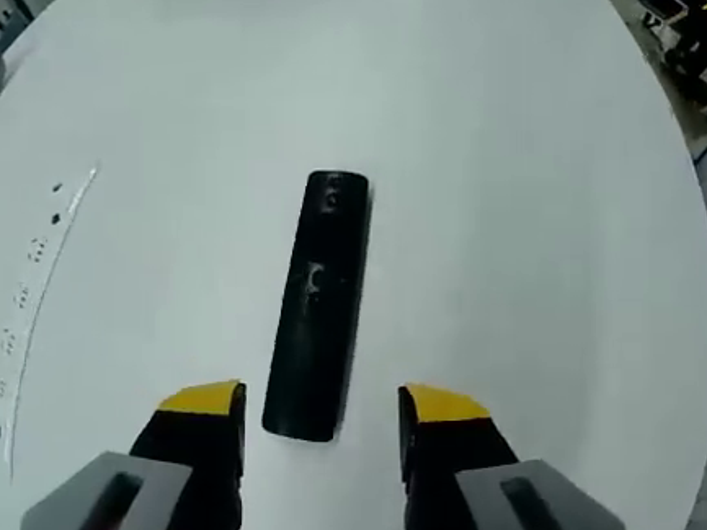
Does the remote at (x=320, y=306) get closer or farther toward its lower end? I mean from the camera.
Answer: Closer
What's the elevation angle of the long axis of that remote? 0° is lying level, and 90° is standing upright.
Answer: 1°
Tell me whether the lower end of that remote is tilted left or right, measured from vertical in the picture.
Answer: Left
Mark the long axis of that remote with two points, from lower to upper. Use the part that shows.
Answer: (x=296, y=439) and (x=343, y=171)
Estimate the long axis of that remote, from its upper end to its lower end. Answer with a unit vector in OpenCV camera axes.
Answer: [-0.14, 0.95, -0.28]
